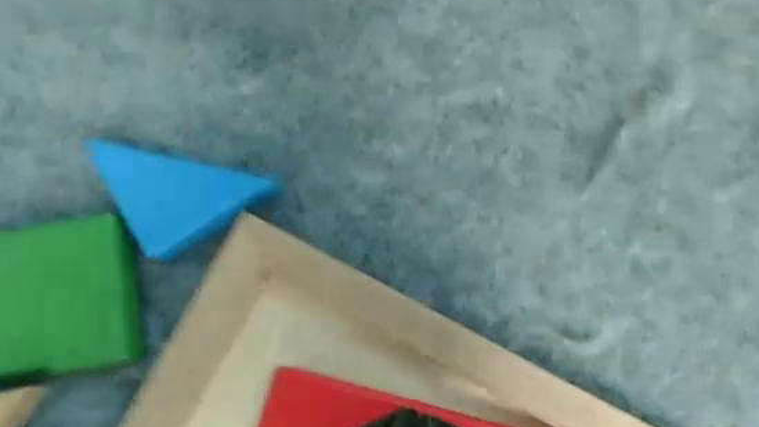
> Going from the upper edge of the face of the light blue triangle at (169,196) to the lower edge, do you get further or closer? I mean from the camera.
Closer
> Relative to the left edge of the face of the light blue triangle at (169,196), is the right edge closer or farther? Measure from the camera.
Closer
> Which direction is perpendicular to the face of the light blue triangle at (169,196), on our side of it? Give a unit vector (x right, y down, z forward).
[-0.14, -0.27, -0.95]
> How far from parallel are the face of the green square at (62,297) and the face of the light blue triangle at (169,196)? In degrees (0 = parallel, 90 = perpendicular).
2°
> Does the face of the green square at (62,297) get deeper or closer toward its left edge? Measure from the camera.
Deeper
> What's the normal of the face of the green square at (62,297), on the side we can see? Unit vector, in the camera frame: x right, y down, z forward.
[-0.13, -0.23, -0.96]
